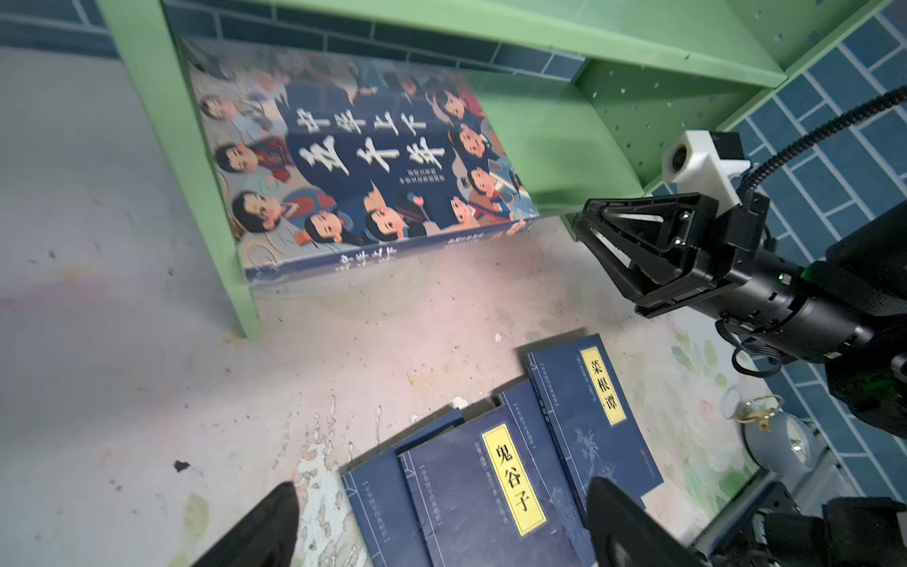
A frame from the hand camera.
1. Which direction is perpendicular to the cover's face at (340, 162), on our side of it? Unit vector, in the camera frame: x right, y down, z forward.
x=0.40, y=-0.46, z=-0.80
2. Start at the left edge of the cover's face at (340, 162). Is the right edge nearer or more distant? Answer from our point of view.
more distant
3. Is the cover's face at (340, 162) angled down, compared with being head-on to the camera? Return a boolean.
false
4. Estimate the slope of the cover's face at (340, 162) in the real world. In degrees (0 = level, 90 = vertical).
1 degree
